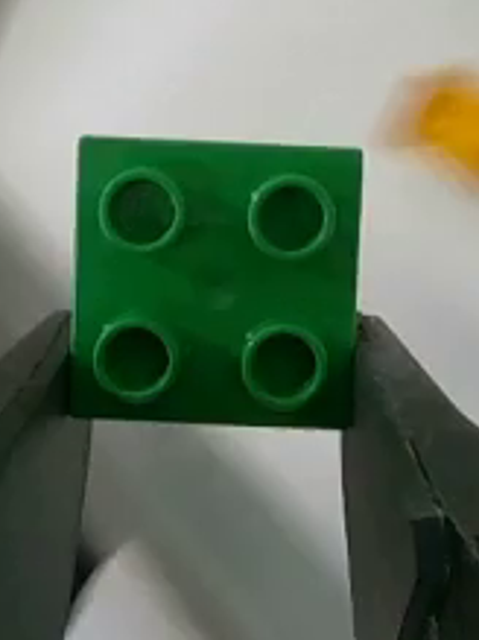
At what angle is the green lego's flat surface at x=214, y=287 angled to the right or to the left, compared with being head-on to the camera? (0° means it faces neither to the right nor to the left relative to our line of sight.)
Left by 5 degrees

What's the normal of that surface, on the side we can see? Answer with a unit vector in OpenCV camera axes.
[-0.07, 0.01, -1.00]

